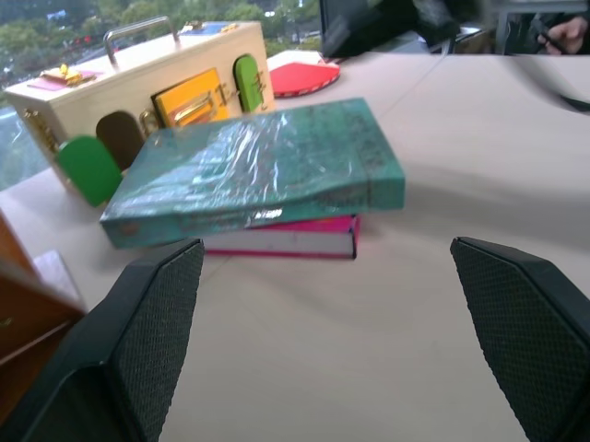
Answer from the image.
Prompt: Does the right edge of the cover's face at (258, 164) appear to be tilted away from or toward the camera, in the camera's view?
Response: Toward

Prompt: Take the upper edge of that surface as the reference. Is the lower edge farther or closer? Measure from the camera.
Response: Closer

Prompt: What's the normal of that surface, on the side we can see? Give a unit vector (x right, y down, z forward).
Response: [-0.13, -0.76, -0.63]

